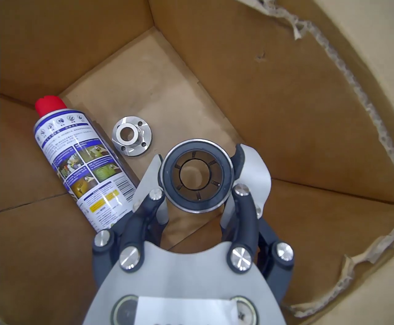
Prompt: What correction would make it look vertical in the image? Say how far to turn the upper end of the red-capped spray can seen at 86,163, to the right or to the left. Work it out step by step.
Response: Ends: upper 45,96; lower 123,218
Result: turn it right by 33°

